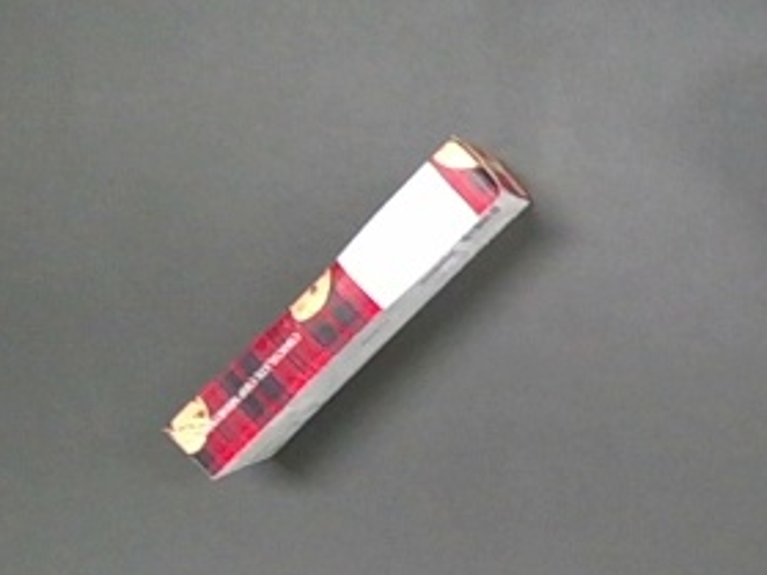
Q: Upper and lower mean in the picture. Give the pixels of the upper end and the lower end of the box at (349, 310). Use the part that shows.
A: (497, 159) and (199, 465)
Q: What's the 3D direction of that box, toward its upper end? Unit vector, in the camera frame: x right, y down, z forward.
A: (0.68, -0.70, -0.23)
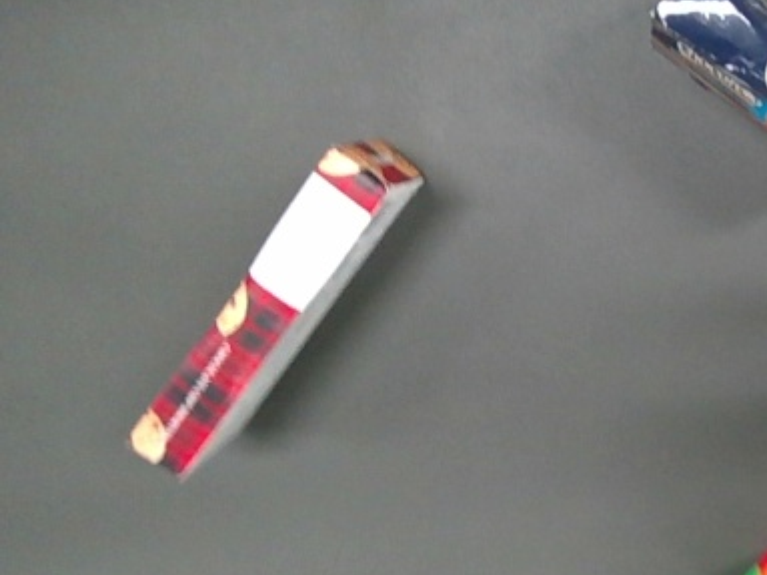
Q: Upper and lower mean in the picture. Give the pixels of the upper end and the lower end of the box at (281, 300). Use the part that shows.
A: (389, 146) and (163, 469)
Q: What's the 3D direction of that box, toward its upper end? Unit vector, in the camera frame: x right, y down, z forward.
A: (0.54, -0.77, -0.33)
